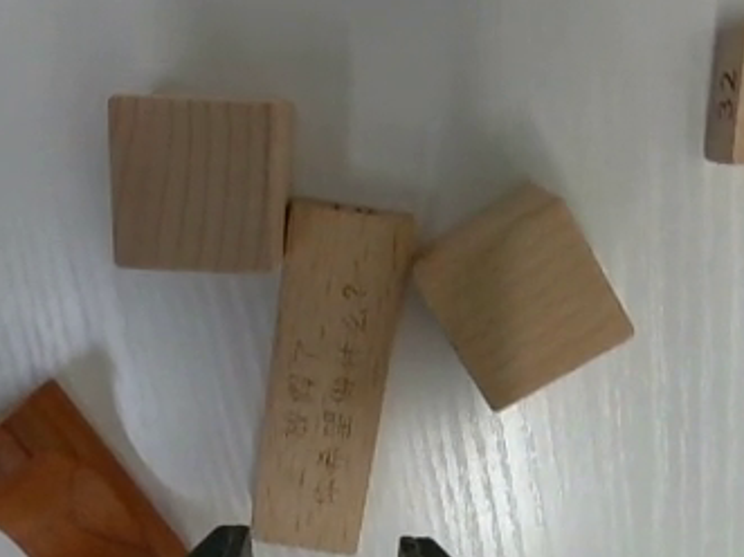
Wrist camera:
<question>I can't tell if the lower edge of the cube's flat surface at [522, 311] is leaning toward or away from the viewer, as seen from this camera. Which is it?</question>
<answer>away</answer>
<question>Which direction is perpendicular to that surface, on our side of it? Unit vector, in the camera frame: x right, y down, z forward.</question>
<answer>[-0.01, 0.20, -0.98]</answer>
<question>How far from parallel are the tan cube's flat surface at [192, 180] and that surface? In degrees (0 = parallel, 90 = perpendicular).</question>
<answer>1 deg</answer>
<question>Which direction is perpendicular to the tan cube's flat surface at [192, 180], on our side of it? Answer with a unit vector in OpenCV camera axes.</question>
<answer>[0.00, 0.19, -0.98]</answer>
